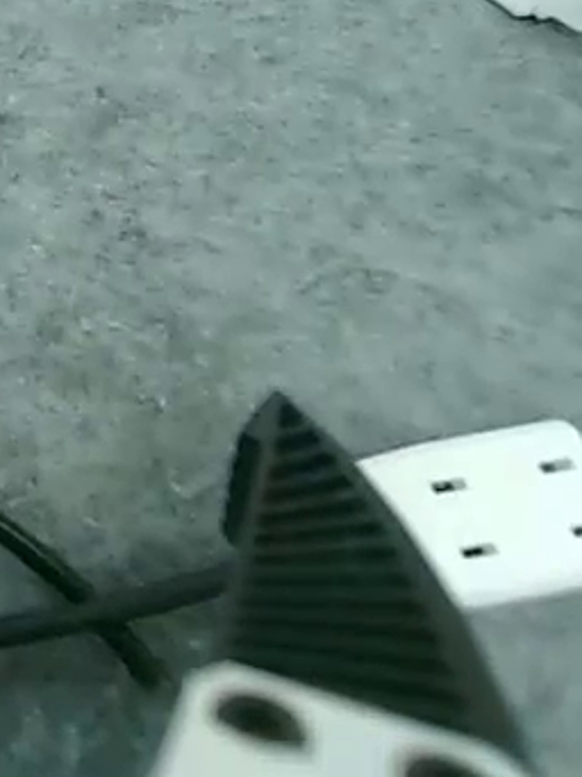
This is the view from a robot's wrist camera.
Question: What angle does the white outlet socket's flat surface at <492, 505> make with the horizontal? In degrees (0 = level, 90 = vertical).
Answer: 4°

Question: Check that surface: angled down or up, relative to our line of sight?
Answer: up

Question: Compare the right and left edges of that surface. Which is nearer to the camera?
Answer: the left edge

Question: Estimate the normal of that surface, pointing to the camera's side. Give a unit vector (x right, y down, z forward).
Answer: x=0.35, y=-0.41, z=-0.84

